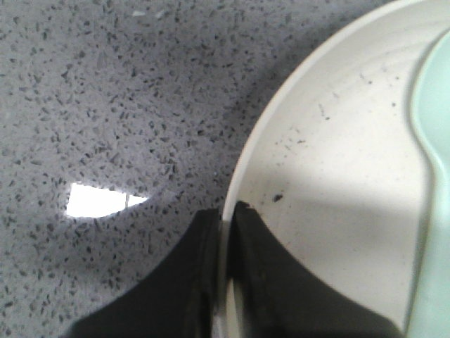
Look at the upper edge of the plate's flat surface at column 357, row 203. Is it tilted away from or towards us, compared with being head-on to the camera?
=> Towards us
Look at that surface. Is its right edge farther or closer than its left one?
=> Farther
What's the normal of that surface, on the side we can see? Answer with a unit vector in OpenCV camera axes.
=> x=0.08, y=0.16, z=-0.98
